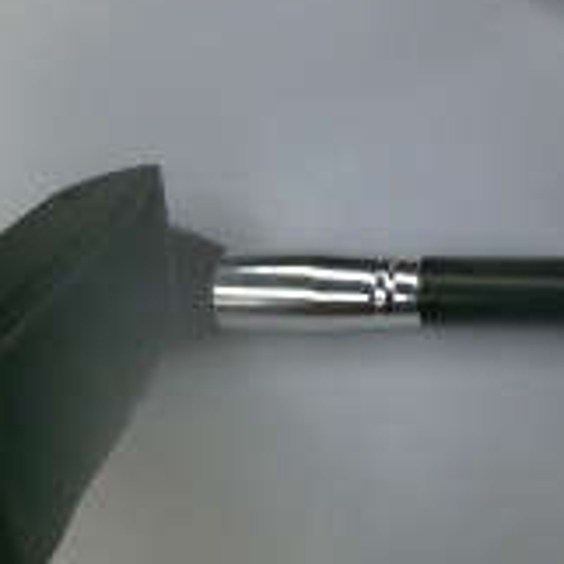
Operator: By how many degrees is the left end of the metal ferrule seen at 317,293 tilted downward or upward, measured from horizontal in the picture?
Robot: 1 degree down
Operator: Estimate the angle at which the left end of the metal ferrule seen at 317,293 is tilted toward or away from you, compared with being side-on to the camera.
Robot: 16 degrees away
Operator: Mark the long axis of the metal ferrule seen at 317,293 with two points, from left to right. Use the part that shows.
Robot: 211,296 and 418,291
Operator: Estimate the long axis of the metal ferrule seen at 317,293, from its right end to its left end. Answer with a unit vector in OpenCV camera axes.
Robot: (-0.95, 0.01, 0.32)
